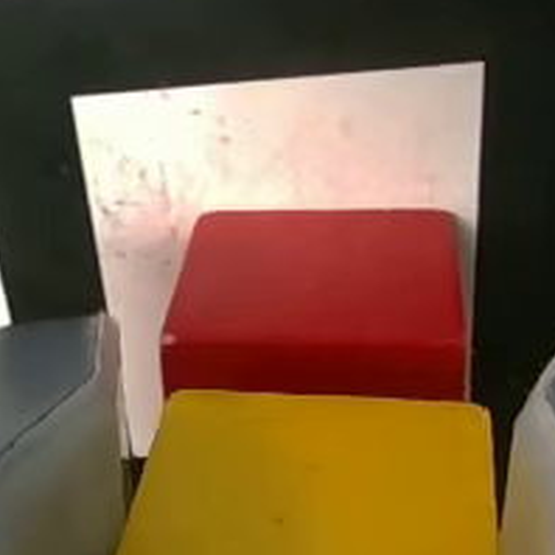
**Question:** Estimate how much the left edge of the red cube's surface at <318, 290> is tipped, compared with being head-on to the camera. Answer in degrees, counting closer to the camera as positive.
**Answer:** -1

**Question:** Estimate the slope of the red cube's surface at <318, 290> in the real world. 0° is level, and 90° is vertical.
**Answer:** 89°.

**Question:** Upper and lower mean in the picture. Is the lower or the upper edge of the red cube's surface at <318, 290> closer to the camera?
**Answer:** Lower.

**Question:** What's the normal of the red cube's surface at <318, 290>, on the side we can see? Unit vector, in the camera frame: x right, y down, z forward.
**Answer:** x=-0.03, y=-0.87, z=-0.48

